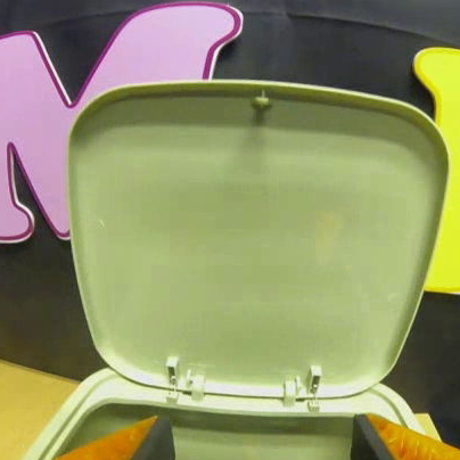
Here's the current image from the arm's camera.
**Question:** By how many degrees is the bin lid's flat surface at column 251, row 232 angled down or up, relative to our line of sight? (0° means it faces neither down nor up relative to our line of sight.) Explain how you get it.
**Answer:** Normal (right, down, forward): [-0.10, 0.25, -0.96]
Result: Down by 15°

